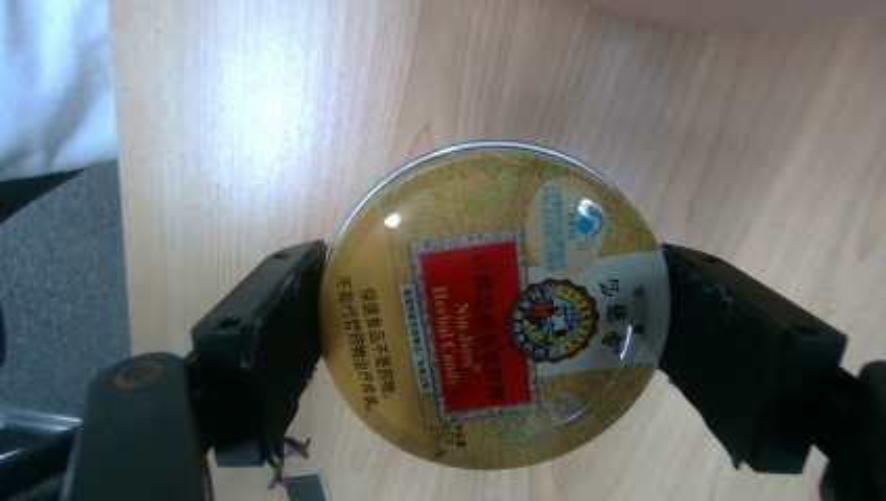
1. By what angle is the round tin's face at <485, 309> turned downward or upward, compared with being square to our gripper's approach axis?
up by 3 degrees
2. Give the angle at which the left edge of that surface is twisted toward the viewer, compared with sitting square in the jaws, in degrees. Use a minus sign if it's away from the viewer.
0
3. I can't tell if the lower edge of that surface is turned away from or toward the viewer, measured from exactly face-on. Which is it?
away
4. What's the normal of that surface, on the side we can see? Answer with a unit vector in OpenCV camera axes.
x=0.00, y=0.25, z=-0.97
